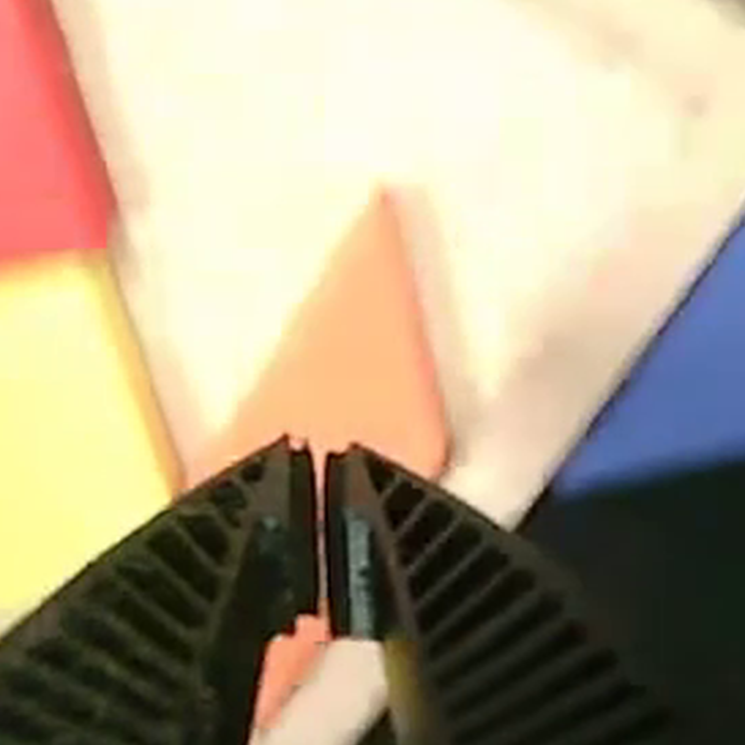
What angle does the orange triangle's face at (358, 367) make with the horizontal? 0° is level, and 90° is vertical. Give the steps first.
Normal (right, down, forward): [-0.10, 0.37, -0.93]
Up: [-0.05, 0.41, -0.91]
Result: 4 degrees.

